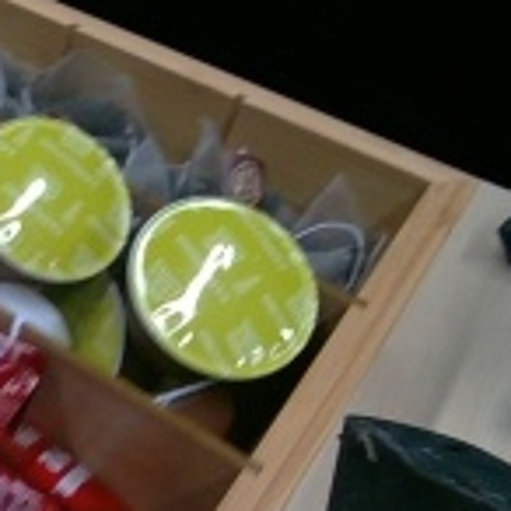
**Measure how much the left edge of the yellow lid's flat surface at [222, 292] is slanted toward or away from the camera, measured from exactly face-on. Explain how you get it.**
Normal (right, down, forward): (0.46, -0.42, -0.78)
Result: 28° toward.

